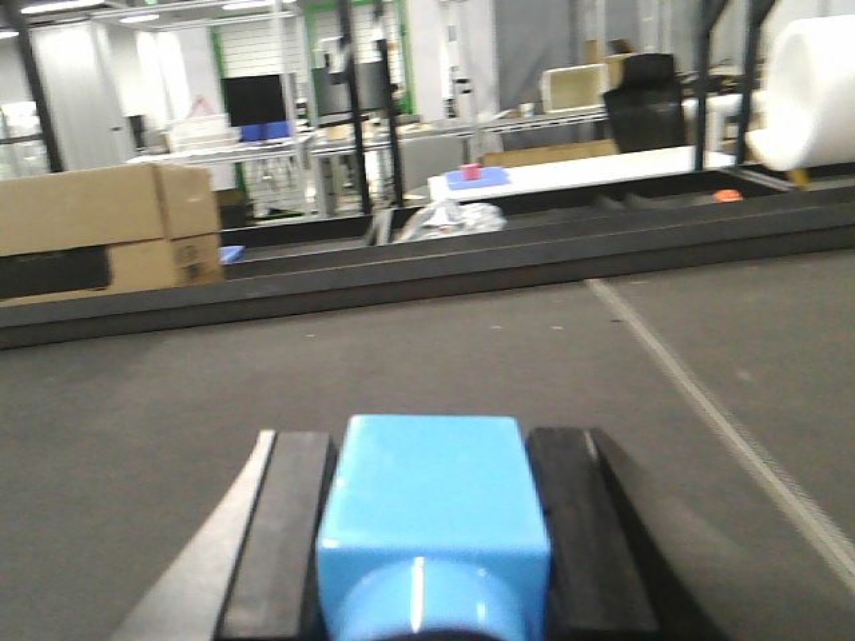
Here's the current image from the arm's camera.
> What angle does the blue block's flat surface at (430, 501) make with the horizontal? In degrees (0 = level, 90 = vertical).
12°
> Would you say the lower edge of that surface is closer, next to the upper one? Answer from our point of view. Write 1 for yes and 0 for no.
1
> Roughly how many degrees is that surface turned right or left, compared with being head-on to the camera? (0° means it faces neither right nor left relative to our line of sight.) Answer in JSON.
{"direction": "right", "degrees": 8}
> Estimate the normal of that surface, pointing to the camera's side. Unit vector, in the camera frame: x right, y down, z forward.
[0.08, -0.92, -0.39]
